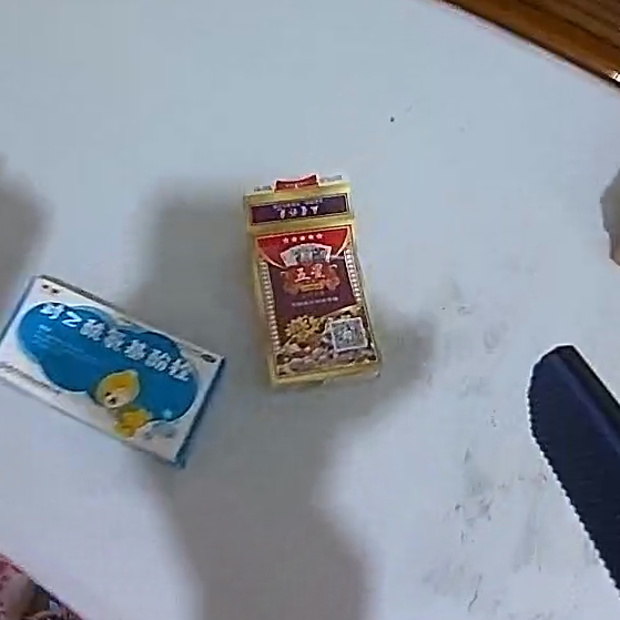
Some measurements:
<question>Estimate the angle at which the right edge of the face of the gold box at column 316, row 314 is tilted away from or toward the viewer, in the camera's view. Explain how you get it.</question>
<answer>Normal (right, down, forward): [0.07, -0.40, -0.91]
Result: 5 degrees away</answer>
